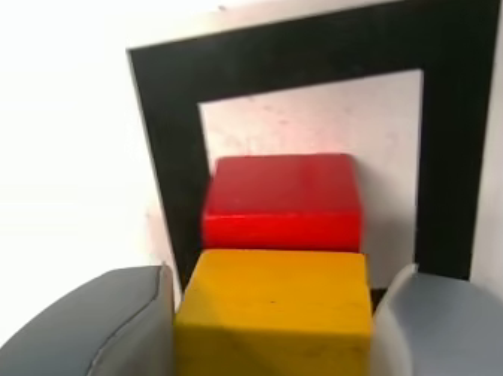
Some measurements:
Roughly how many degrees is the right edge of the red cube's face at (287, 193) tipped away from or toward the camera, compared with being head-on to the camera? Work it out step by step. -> Normal (right, down, forward): [-0.03, -0.90, -0.43]
Result: 0 degrees
